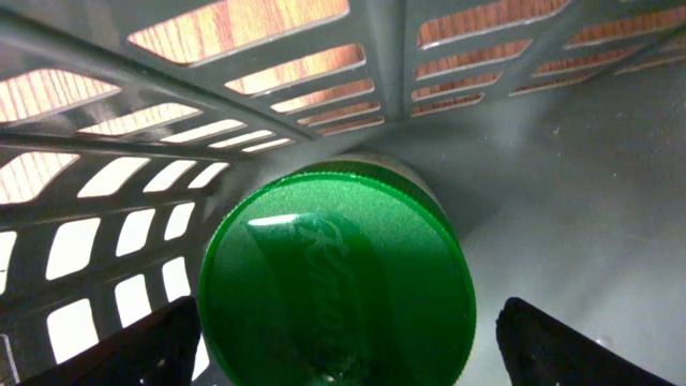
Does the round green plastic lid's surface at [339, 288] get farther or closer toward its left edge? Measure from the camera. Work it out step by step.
Normal (right, down, forward): [-0.12, 0.13, -0.98]
Result: Farther.

